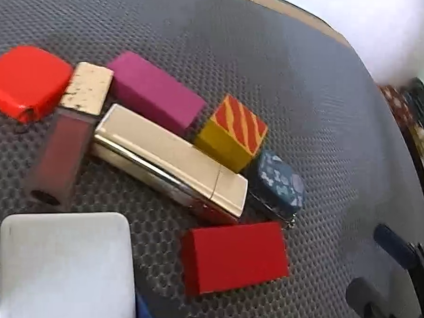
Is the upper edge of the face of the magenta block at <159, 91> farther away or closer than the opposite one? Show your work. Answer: Normal (right, down, forward): (0.46, -0.46, -0.76)
Result: farther away
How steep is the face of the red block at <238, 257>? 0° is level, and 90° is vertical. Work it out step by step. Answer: Normal (right, down, forward): (0.45, -0.49, -0.75)
Up: (0.49, -0.49, -0.73)
Result: 3 degrees
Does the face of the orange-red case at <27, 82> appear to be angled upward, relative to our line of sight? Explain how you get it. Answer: Normal (right, down, forward): (0.49, -0.48, -0.73)
Result: yes
